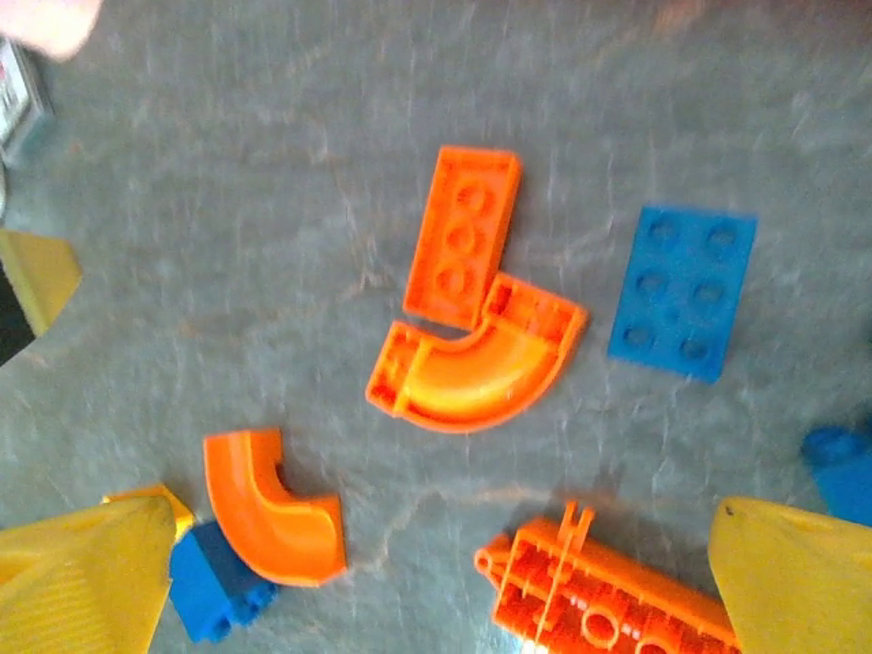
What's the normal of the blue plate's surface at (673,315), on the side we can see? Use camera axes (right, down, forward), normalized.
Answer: x=-0.46, y=-0.07, z=-0.89
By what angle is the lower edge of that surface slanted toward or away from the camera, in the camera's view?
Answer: 5 deg toward.
